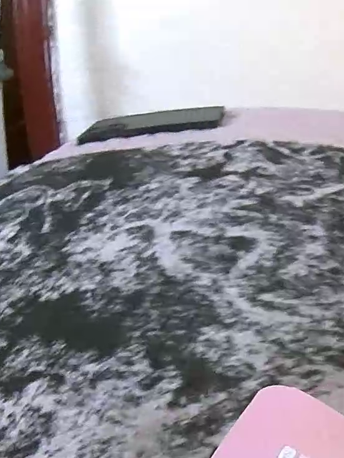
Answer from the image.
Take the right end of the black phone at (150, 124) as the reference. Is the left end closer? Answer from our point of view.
No
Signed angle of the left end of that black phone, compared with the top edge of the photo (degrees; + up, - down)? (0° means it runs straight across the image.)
-7
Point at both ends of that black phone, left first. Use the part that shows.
(76, 136) and (225, 117)
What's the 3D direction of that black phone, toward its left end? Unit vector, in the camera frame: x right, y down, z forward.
x=-0.96, y=0.03, z=0.29
